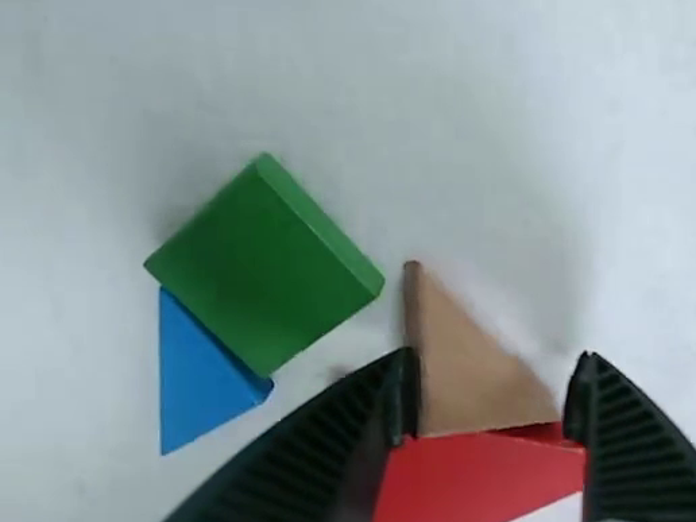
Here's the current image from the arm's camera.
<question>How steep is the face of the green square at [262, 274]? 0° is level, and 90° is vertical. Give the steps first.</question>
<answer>Normal (right, down, forward): [-0.25, 0.41, -0.88]
Up: [-0.21, 0.41, -0.89]
Result: 2 degrees</answer>
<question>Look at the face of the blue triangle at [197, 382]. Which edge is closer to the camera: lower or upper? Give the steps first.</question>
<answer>Normal (right, down, forward): [-0.26, 0.40, -0.88]
Result: upper</answer>
